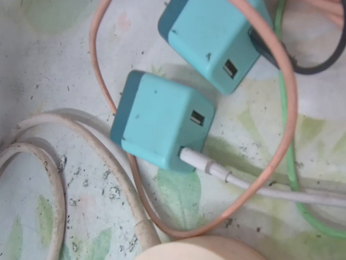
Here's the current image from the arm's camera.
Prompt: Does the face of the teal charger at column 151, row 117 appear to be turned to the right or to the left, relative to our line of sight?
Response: to the left

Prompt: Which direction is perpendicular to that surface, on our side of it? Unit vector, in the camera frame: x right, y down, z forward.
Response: x=-0.61, y=-0.24, z=-0.75

